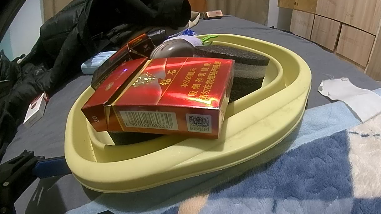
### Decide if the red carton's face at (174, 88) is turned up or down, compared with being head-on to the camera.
Up

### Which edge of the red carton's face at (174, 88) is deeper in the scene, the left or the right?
Left

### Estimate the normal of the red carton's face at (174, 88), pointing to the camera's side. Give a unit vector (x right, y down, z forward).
x=-0.10, y=-0.77, z=-0.63

